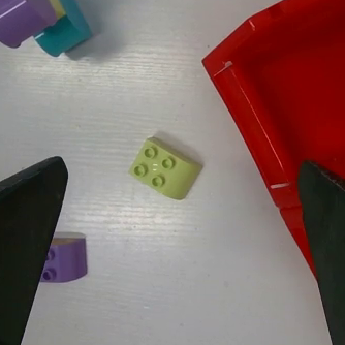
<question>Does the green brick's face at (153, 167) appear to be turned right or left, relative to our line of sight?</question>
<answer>Left.</answer>
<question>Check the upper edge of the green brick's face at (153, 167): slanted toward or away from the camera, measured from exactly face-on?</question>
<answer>Toward.</answer>
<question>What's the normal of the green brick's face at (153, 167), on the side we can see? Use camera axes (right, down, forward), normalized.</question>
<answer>(-0.19, 0.16, -0.97)</answer>
